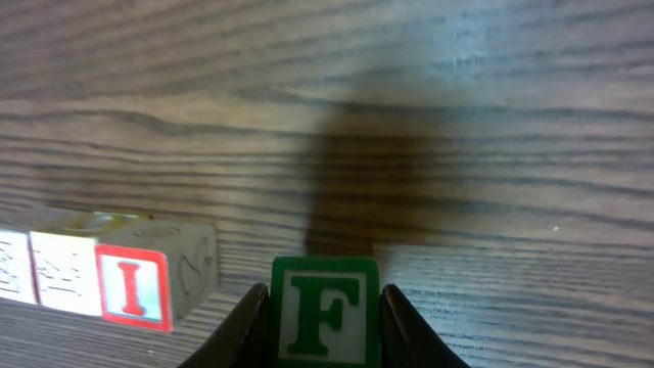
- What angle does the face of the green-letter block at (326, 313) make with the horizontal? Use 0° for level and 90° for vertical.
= 32°
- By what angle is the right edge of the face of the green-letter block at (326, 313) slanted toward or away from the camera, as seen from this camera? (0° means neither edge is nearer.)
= toward by 2°
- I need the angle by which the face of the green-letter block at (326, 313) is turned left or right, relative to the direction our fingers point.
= left by 4°
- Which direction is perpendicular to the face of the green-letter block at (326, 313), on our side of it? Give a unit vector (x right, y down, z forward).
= [-0.04, -0.34, -0.94]
